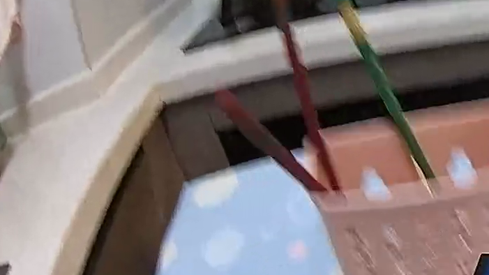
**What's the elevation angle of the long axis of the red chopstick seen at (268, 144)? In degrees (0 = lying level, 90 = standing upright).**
65°

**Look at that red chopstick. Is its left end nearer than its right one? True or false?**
true

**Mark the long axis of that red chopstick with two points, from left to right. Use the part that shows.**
(216, 92) and (323, 194)

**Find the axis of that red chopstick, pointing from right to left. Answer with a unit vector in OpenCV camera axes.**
[-0.65, -0.54, -0.53]

